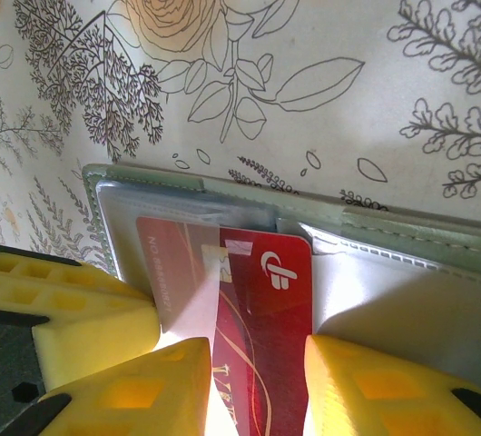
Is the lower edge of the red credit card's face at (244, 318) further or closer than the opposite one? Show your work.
Normal (right, down, forward): (-0.54, 0.35, -0.77)
Result: further
